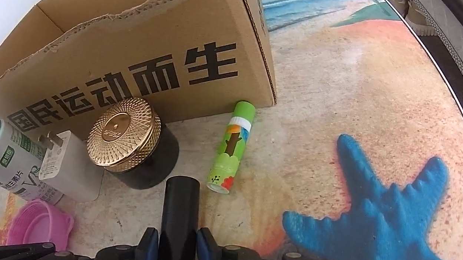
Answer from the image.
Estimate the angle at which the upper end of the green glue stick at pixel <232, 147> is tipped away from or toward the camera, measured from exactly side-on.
Away by 26°.

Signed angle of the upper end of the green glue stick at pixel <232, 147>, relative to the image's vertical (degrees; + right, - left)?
19

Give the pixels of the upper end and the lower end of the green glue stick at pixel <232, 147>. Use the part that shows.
<247, 102> and <216, 191>

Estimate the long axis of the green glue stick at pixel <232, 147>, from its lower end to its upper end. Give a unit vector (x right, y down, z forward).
x=0.29, y=-0.83, z=0.48

